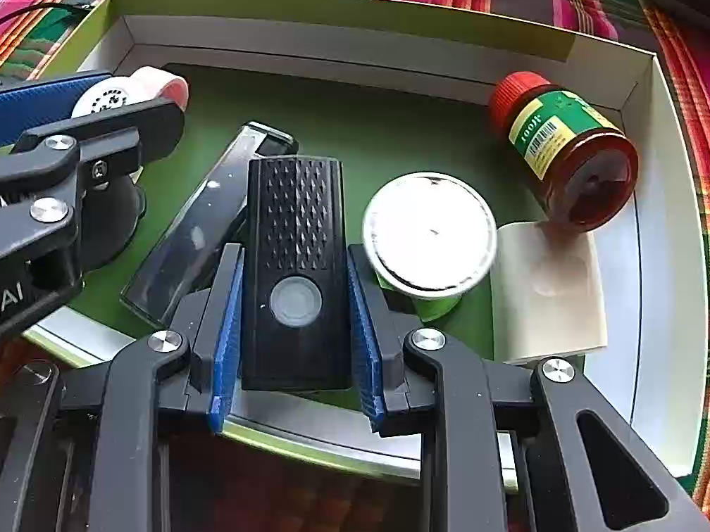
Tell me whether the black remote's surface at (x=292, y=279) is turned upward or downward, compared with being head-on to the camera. Upward.
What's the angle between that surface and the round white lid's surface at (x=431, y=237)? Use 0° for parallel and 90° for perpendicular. 4 deg.
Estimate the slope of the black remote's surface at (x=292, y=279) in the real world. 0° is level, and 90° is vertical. 5 deg.
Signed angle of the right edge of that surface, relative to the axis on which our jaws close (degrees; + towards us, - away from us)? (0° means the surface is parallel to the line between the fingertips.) 3
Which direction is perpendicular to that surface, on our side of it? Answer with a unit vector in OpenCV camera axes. [0.08, -0.29, -0.95]
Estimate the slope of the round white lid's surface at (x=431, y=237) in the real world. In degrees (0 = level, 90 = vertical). 2 deg.
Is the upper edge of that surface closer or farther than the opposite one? Farther.
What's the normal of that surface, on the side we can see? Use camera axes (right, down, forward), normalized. [0.05, -0.35, -0.94]
